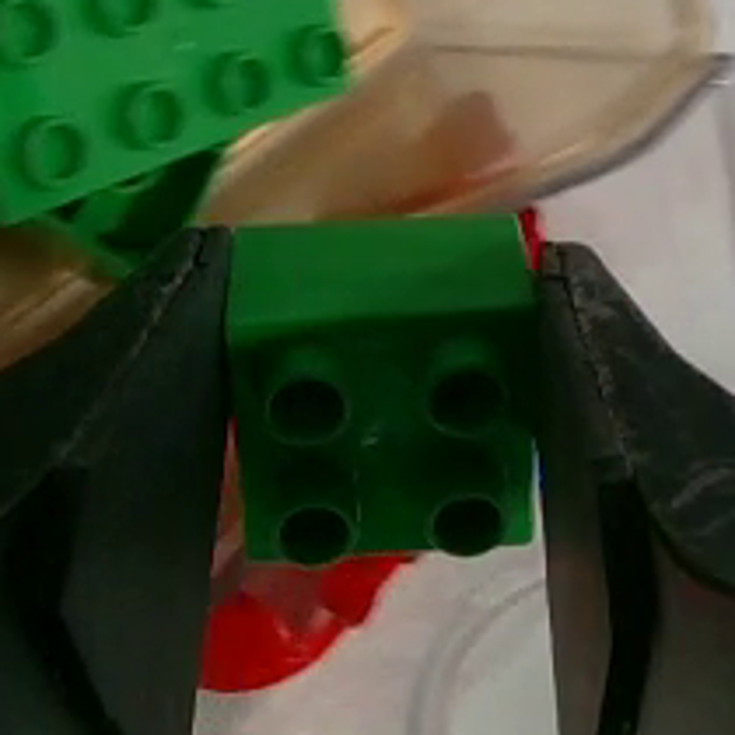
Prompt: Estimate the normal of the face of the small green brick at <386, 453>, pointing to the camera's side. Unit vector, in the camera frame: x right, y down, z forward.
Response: (-0.02, 0.46, -0.89)

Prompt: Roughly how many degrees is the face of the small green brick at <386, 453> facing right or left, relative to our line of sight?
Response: Left by 1°

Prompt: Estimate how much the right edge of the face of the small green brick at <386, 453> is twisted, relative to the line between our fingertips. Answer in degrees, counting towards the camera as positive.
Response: -2

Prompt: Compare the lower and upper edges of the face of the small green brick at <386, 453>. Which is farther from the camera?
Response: Lower

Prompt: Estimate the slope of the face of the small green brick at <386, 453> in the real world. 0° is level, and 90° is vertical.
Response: 50°

